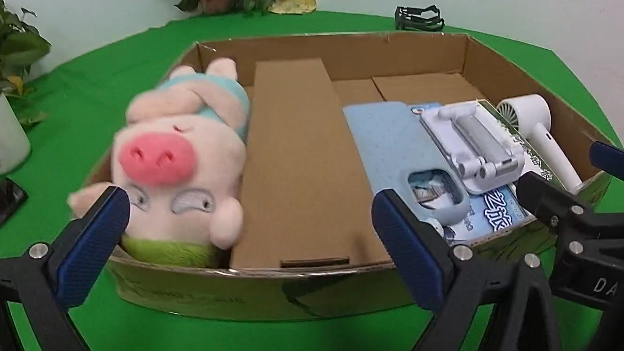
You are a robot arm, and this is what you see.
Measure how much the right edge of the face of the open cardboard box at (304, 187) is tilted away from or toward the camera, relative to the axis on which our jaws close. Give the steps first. Normal (right, down, forward): x=0.05, y=-0.72, z=-0.69
Line between the fingertips: x=0.97, y=-0.02, z=0.22
Result: toward by 5°
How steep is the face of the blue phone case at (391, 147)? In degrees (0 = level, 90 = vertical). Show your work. Normal (right, down, forward): x=0.01, y=-0.72, z=-0.69
Up: x=-0.01, y=-0.72, z=-0.69
Result: 1°
